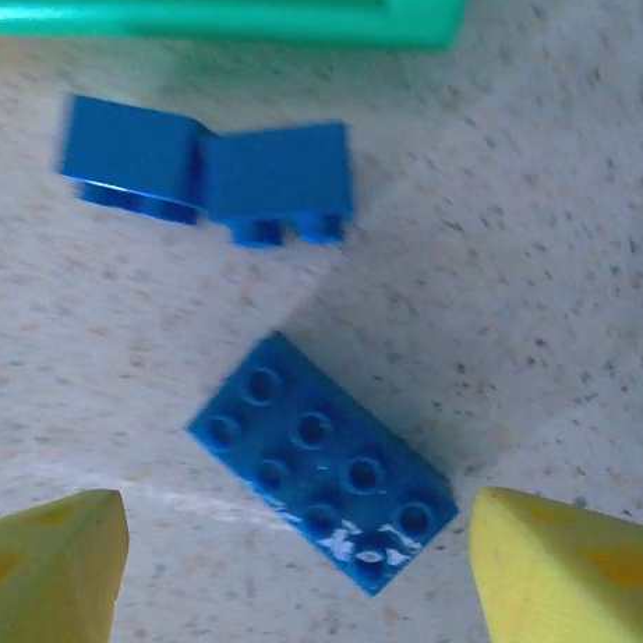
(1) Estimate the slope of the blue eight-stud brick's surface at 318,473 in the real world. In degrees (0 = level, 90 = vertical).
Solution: 1 deg.
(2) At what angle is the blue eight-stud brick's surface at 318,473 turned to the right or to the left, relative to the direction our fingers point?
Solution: Left by 8 deg.
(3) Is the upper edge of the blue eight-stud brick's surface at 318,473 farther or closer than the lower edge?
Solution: Closer.
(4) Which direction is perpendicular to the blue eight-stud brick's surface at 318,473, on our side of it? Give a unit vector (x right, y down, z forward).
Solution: [-0.08, 0.11, -0.99]
